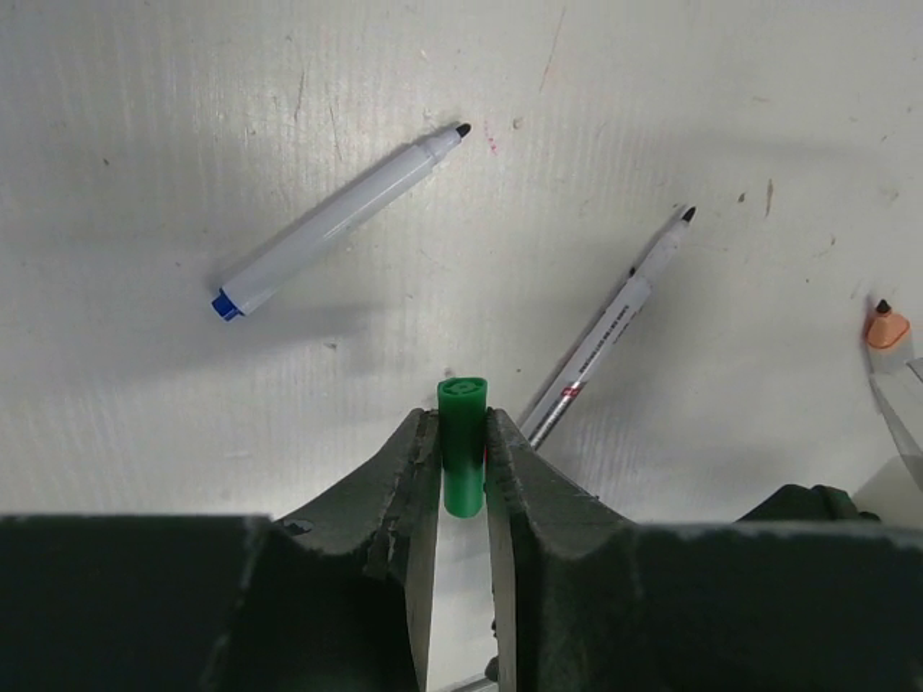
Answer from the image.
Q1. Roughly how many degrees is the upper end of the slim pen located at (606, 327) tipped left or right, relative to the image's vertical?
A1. right by 36 degrees

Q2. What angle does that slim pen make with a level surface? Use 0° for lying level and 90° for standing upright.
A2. 3 degrees

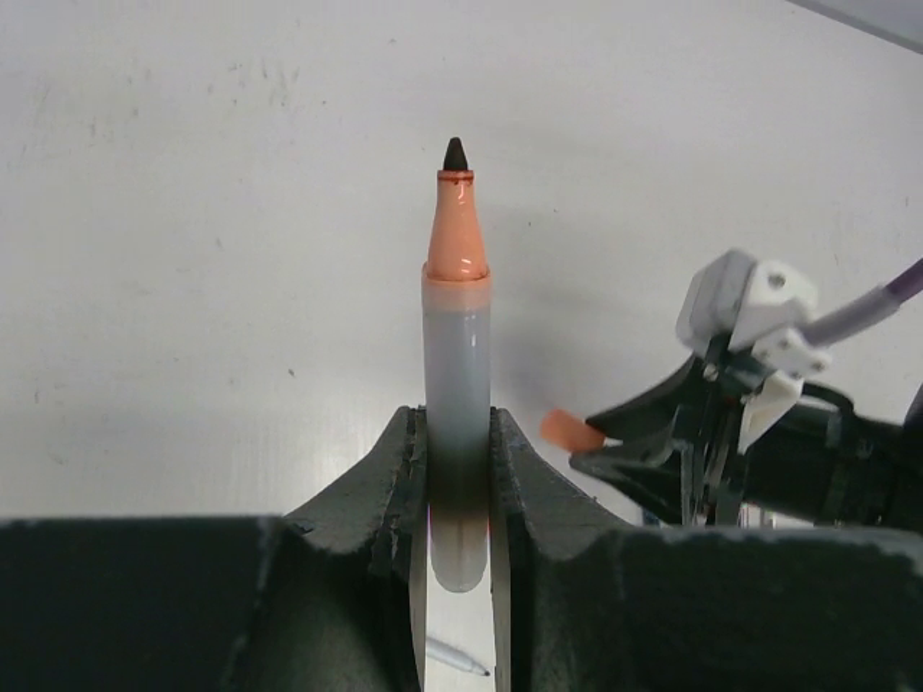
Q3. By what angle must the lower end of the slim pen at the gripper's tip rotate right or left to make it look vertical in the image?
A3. 0 degrees

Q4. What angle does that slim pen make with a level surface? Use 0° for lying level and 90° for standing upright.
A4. 24 degrees

